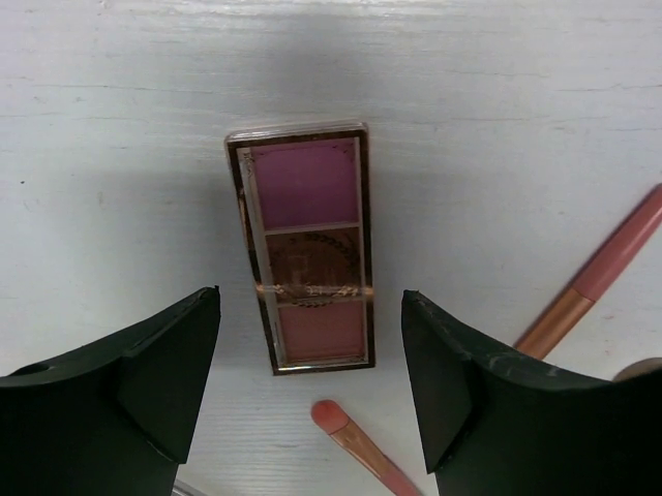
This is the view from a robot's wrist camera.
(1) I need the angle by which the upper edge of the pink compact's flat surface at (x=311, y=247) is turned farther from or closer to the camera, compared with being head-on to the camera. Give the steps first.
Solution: Normal (right, down, forward): (0.01, 0.49, -0.87)
Result: closer by 29°
